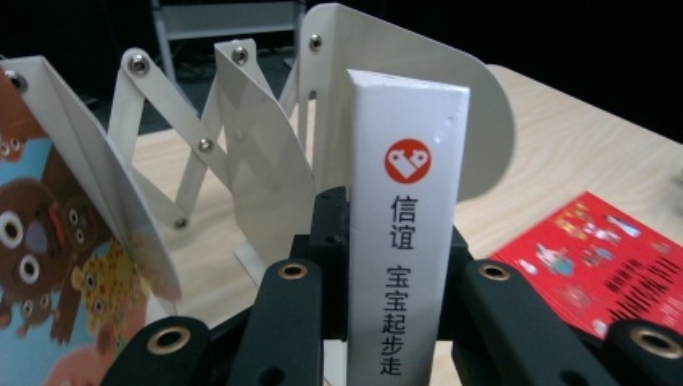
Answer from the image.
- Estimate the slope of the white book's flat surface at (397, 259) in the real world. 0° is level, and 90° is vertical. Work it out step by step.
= Normal (right, down, forward): (-0.01, 0.40, -0.92)
Up: (0.08, -0.79, -0.61)
Result: 76°.
